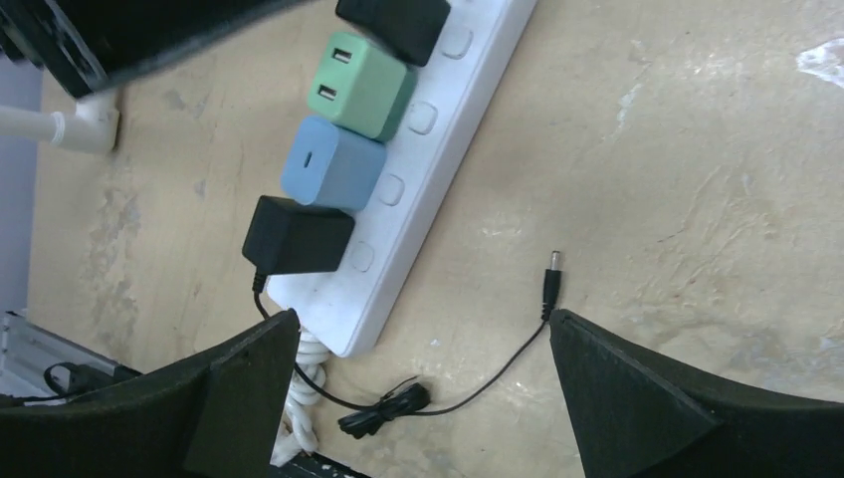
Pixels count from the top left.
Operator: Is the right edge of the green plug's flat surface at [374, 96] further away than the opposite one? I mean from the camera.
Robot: yes
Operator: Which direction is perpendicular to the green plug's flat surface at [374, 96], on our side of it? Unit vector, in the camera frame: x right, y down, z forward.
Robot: (0.71, 0.48, -0.51)
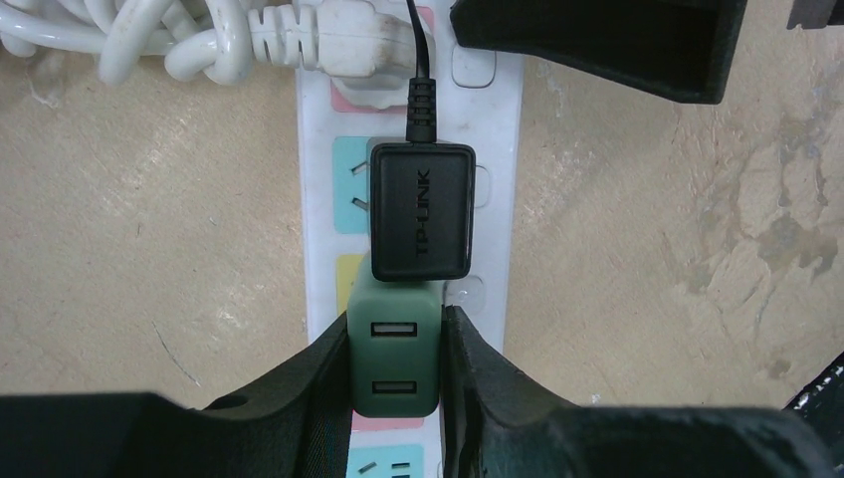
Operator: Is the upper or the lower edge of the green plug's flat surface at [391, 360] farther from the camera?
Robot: lower
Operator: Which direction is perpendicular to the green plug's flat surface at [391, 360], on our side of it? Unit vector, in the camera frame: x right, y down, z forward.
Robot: (0.05, 0.22, -0.97)
